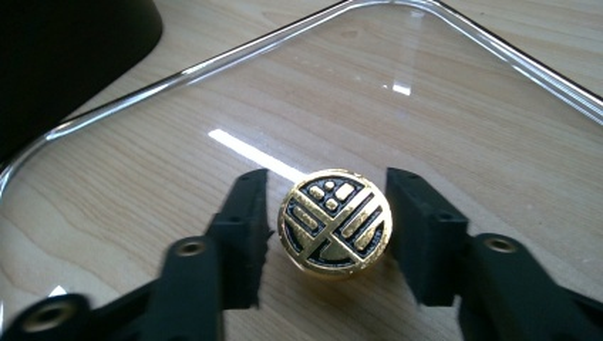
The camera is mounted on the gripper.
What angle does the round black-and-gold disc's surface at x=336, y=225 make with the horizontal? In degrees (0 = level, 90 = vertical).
13 degrees.
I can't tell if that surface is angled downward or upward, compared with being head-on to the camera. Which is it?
Upward.
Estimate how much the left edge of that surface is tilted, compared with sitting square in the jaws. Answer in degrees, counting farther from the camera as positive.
11
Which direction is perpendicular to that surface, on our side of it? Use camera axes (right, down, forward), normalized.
[-0.18, -0.33, -0.93]
